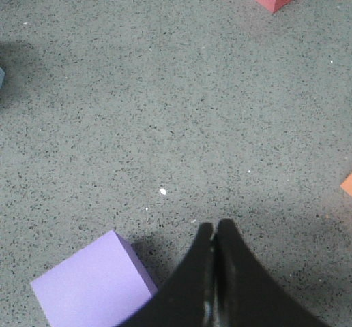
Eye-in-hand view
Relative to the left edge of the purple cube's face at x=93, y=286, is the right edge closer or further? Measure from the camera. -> closer
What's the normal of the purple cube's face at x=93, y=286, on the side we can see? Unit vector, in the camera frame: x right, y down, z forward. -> [-0.07, -0.38, -0.92]
